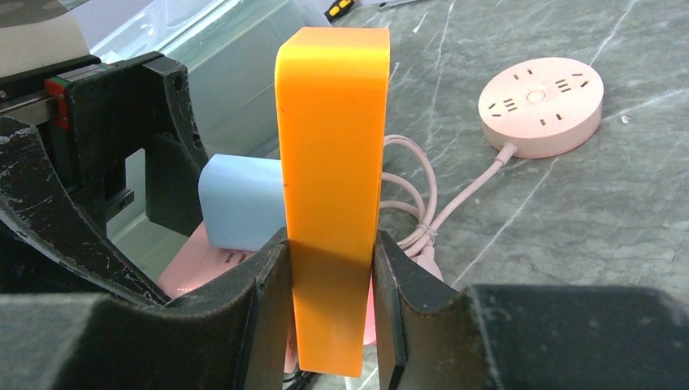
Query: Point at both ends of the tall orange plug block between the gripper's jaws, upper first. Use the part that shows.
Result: (331, 27) and (332, 377)
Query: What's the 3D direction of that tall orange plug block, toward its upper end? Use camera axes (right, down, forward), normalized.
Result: (0.02, -0.83, -0.55)
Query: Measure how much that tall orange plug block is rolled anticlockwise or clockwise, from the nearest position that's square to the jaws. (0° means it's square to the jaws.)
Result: clockwise by 2 degrees
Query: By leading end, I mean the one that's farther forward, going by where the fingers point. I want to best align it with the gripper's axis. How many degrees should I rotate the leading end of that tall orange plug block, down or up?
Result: turn it down by 73 degrees
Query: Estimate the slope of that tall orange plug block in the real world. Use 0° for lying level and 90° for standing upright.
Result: 57 degrees
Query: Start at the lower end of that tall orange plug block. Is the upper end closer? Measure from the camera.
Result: yes
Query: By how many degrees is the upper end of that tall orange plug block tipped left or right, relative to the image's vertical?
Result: 0 degrees
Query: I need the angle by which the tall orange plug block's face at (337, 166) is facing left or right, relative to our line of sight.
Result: left by 7 degrees
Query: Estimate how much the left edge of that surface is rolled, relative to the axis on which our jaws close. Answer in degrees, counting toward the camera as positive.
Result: -4
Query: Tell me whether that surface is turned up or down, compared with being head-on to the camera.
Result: down
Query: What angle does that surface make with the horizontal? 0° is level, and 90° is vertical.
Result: 71 degrees
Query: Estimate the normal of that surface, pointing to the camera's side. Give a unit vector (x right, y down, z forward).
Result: (-0.09, 0.57, -0.82)
